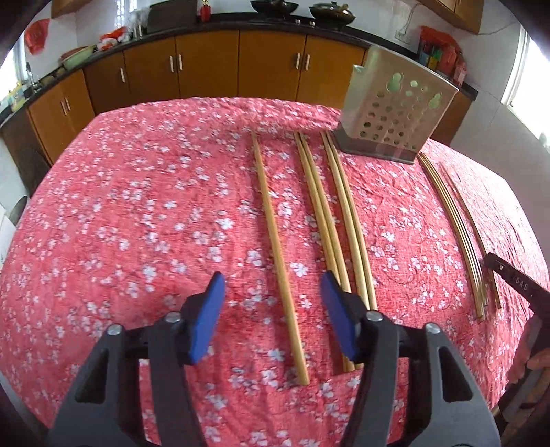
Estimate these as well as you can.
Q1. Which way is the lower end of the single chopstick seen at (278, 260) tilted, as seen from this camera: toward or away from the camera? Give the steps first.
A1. Ends: lower (304, 385); upper (252, 132)
Axis, upper to lower (right, down, forward): x=0.18, y=0.82, z=-0.55
Result: Toward the camera.

